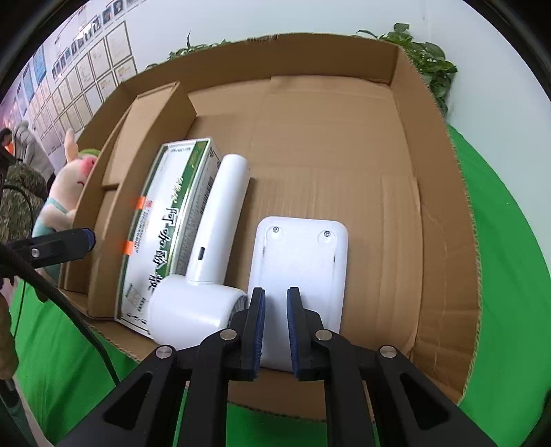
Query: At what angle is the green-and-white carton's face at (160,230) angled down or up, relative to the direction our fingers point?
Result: up by 31°
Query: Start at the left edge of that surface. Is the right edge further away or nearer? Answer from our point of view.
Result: nearer
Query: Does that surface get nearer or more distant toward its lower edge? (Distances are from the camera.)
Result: nearer
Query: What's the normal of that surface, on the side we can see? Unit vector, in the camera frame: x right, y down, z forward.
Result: x=-0.14, y=-0.34, z=-0.93
